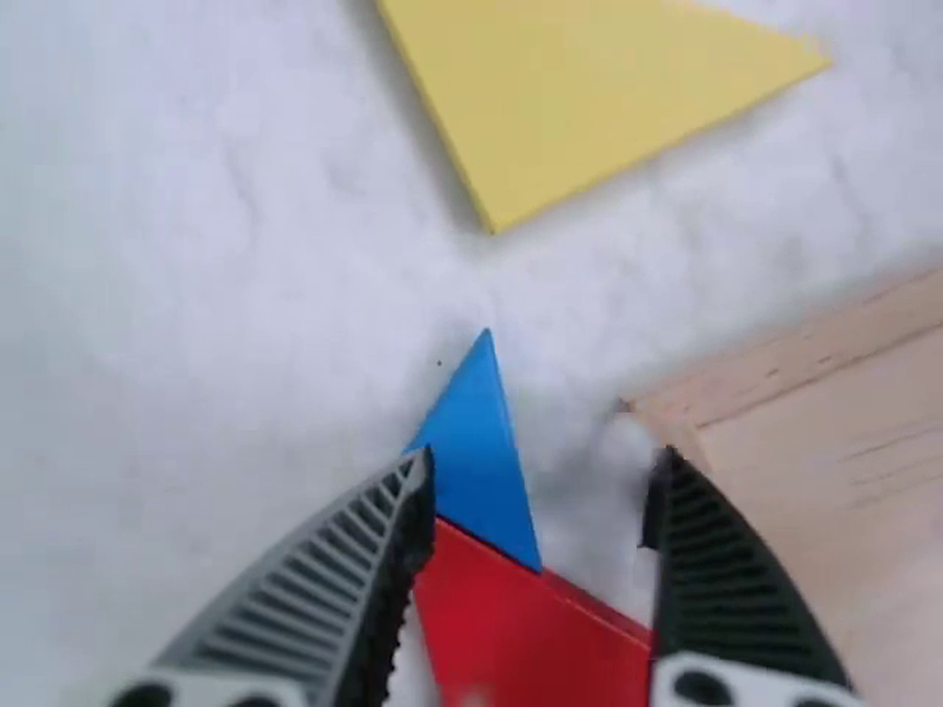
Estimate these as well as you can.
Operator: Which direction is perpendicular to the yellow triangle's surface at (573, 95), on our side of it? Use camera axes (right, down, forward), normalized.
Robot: x=0.02, y=0.09, z=-1.00
